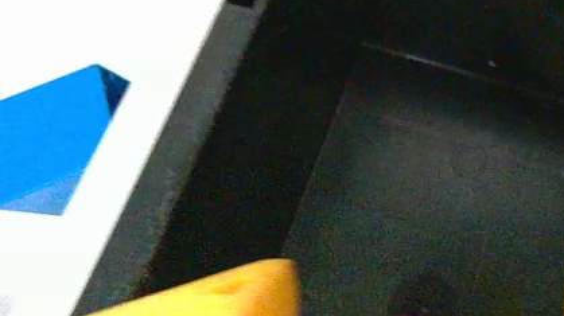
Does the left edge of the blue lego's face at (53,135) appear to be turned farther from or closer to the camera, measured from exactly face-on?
Farther from the camera
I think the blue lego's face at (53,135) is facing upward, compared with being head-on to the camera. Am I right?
Yes
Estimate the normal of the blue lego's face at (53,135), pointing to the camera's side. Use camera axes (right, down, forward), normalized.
x=-0.28, y=-0.18, z=-0.94
